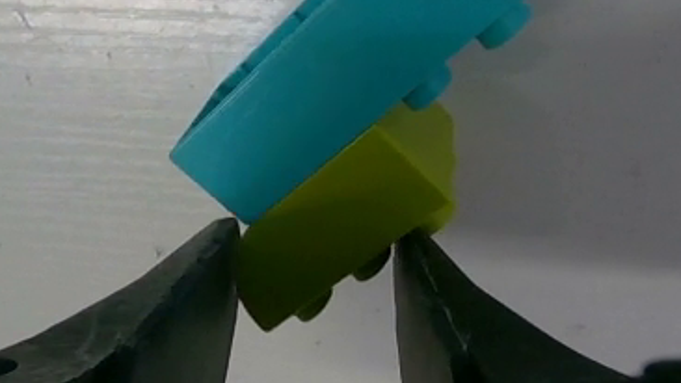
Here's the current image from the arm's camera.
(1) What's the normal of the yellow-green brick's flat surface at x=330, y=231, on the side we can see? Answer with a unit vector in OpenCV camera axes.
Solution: [-0.07, 0.54, -0.84]
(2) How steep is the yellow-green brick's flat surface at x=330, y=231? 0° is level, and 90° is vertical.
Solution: 5 deg
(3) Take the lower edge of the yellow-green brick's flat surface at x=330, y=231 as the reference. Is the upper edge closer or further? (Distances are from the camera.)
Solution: Closer
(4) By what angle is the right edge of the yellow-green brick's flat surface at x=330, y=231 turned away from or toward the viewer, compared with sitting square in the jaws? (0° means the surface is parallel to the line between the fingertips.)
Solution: Toward by 3 deg
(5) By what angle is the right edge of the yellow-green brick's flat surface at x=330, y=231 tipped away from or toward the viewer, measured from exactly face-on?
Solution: Toward by 6 deg
